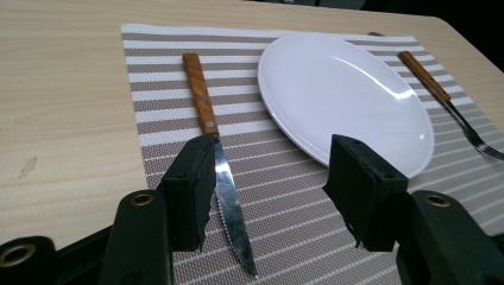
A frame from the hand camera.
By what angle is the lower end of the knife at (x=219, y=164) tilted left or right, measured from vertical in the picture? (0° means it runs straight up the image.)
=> 15° right
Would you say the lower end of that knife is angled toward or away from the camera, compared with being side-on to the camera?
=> Toward
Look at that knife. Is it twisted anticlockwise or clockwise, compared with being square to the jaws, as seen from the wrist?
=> Anticlockwise
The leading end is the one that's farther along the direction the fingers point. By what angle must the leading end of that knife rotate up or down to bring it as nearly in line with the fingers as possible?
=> Turn it 46° down
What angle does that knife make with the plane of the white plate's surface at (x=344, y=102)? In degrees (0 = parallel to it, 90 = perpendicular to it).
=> 2°
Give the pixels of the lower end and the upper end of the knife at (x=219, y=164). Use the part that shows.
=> (x=250, y=280) and (x=190, y=52)
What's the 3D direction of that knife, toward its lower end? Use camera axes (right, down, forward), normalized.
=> x=0.29, y=0.86, z=-0.42
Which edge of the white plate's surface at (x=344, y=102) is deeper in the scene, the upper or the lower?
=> Upper
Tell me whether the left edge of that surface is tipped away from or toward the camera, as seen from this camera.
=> Toward
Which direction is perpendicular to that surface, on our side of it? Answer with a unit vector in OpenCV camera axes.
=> x=0.26, y=-0.53, z=-0.81
